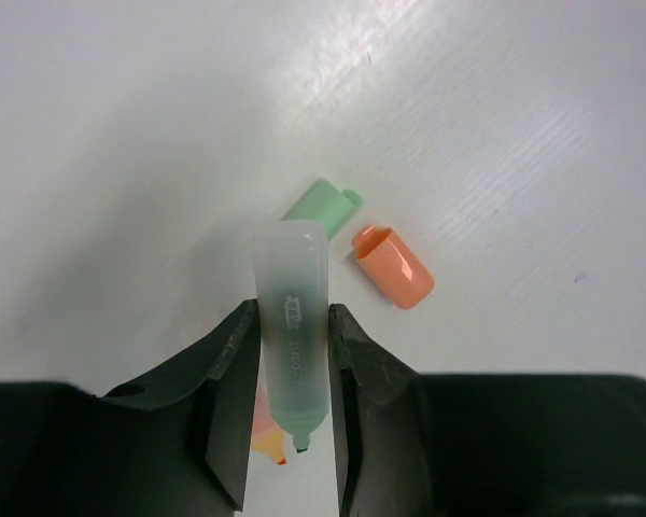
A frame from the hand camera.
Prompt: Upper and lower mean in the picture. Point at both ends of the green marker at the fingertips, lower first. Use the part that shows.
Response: <302, 451> and <287, 221>

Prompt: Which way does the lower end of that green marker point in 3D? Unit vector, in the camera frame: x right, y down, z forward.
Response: (0.03, 0.93, 0.36)

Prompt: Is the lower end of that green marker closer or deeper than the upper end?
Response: deeper

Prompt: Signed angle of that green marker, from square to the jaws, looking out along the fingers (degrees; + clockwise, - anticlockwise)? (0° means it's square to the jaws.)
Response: -2

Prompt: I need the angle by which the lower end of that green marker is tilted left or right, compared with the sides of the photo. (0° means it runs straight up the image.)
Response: right by 4 degrees

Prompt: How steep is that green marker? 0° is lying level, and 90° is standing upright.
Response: 3 degrees

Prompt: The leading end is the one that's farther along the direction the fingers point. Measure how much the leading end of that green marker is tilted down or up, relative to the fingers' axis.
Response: up by 61 degrees

